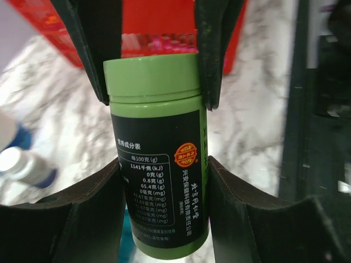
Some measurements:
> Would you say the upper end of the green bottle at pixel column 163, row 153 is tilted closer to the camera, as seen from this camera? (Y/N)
Y
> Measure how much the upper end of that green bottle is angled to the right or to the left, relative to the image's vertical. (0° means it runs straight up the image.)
4° left
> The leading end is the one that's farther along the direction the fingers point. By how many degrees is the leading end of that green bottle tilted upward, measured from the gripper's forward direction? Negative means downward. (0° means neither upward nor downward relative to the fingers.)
58
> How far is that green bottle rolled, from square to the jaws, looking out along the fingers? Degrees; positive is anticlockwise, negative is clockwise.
2
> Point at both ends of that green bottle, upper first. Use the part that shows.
column 156, row 55 and column 170, row 259
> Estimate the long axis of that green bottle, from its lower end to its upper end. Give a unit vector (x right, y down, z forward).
[-0.04, -0.95, -0.30]
